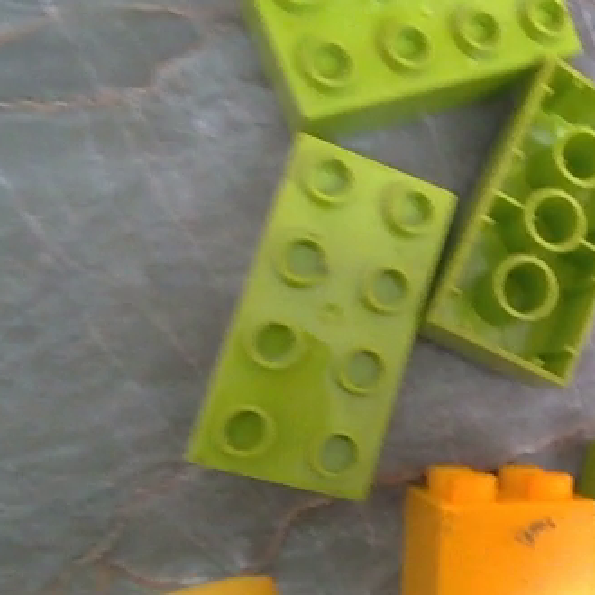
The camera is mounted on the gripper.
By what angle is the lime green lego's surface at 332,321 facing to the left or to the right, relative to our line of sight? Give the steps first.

Normal (right, down, forward): (0.07, -0.14, -0.99)
Result: To the right by 7 deg

